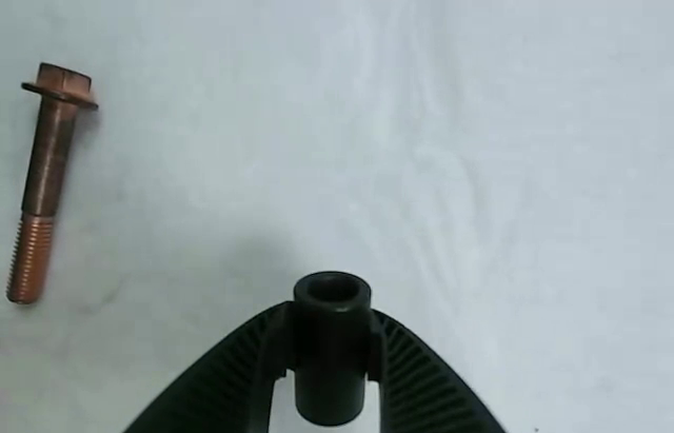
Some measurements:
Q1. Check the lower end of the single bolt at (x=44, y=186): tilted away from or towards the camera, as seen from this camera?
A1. Away from the camera

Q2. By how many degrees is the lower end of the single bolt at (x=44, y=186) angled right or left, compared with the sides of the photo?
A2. 11° left

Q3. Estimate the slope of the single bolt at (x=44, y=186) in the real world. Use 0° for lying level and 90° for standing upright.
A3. 5°

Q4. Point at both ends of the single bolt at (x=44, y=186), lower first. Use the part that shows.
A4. (x=23, y=304) and (x=67, y=68)

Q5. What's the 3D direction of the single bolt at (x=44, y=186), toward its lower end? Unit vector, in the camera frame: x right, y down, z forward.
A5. [-0.28, 0.96, 0.09]

